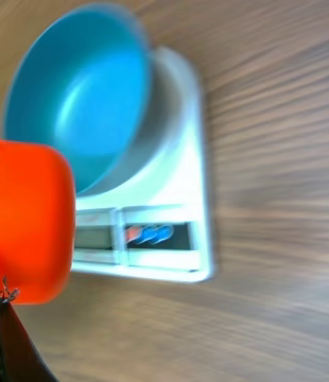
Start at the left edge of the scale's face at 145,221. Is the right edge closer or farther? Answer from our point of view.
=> Closer.
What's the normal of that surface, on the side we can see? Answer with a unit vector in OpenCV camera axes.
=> [-0.46, -0.01, -0.89]
